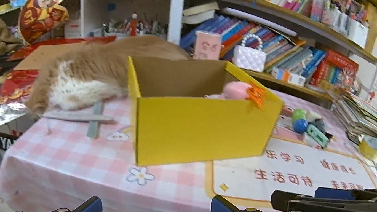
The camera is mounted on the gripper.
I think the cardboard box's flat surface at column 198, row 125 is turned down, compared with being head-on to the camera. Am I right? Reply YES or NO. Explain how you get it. Normal (right, down, forward): (0.29, 0.48, -0.83)
Result: YES
